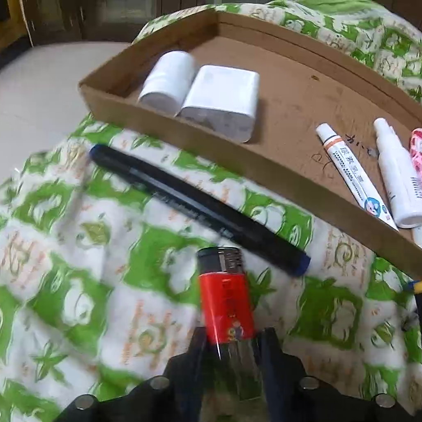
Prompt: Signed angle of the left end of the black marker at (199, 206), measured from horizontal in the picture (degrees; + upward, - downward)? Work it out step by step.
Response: Ends: left (91, 149); right (306, 269)
Result: 29

